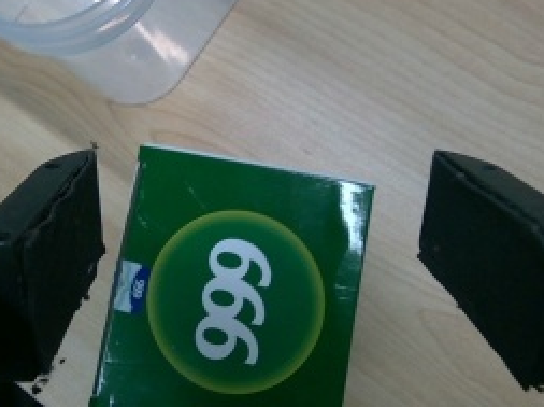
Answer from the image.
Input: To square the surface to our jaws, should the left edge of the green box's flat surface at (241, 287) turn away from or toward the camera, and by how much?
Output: Turn it 5 degrees toward the camera.
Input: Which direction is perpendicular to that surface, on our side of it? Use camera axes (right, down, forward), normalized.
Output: (0.04, -0.03, -1.00)
